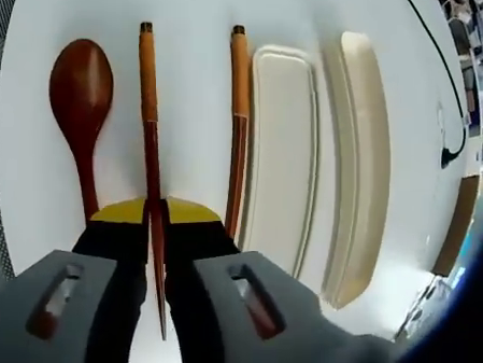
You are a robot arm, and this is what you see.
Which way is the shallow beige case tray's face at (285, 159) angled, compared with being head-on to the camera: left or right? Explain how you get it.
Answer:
Normal (right, down, forward): (0.38, 0.14, -0.92)
Result: right
